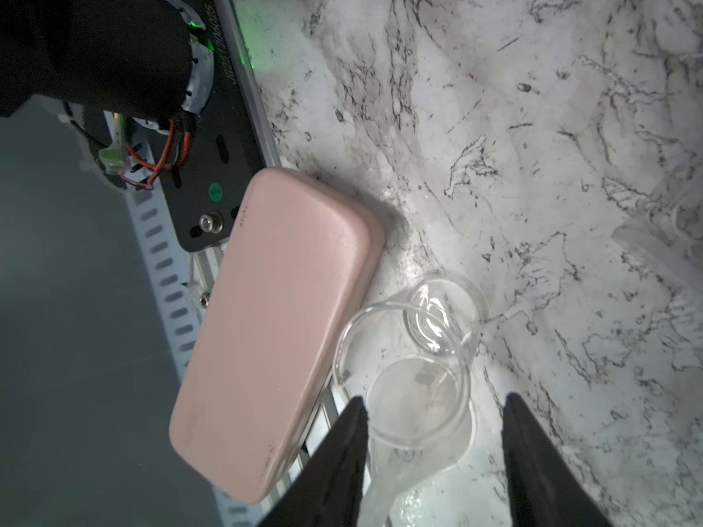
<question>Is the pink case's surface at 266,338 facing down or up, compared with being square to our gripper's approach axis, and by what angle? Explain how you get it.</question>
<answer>Normal (right, down, forward): (-0.44, 0.16, -0.89)
Fingers: (0.20, -0.51, 0.83)
Result: 22° up</answer>
